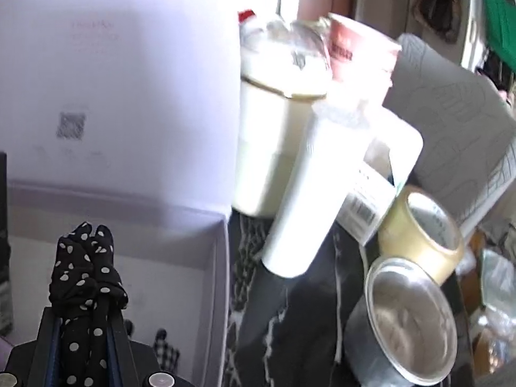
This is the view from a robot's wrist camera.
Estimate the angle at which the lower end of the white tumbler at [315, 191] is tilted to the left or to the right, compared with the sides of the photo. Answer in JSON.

{"direction": "left", "degrees": 21}

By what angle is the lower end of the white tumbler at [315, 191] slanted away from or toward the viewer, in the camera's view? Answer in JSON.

{"direction": "away", "degrees": 34}

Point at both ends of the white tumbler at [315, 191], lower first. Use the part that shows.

[277, 275] and [343, 103]

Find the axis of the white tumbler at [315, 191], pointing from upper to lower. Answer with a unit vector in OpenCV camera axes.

[-0.24, 0.78, 0.59]

